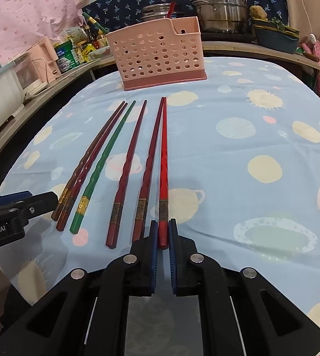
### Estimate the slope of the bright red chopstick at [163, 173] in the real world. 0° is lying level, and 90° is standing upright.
0 degrees

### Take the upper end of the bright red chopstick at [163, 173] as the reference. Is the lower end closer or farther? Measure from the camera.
closer

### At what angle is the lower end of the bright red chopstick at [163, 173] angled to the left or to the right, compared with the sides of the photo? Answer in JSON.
{"direction": "left", "degrees": 1}

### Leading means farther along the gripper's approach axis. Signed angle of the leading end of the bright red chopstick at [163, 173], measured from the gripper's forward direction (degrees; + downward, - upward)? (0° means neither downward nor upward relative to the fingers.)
-38

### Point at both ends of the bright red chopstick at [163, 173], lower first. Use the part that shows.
[163, 249] and [164, 97]

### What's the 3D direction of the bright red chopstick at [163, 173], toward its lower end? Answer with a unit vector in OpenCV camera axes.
(-0.02, 0.77, -0.64)

